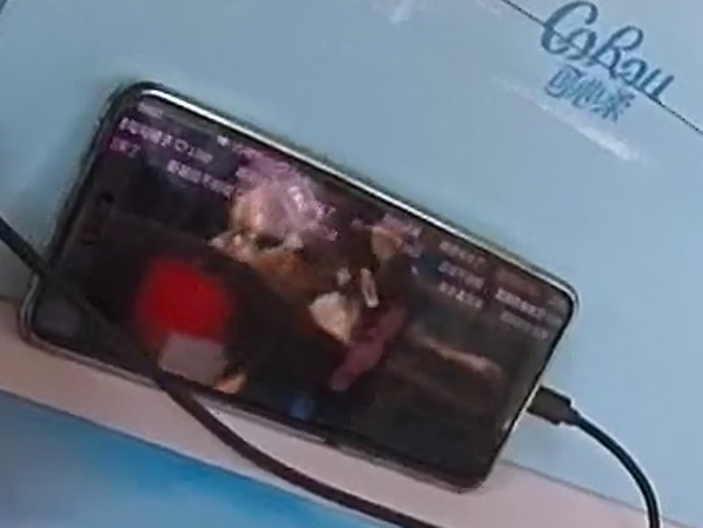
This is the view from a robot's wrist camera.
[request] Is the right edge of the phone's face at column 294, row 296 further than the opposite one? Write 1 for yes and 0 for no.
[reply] 1
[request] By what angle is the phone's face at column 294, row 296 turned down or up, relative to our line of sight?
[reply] 18 deg down.
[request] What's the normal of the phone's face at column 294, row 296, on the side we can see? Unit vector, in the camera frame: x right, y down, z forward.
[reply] [0.42, 0.27, -0.87]
